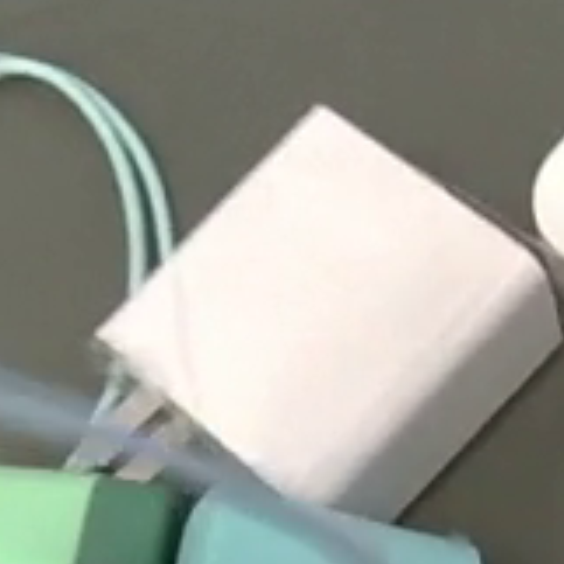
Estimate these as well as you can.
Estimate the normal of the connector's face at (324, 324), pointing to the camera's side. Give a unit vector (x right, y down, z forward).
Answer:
(-0.28, -0.52, -0.81)
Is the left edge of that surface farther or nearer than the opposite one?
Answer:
farther
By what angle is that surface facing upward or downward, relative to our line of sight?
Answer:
upward by 31°
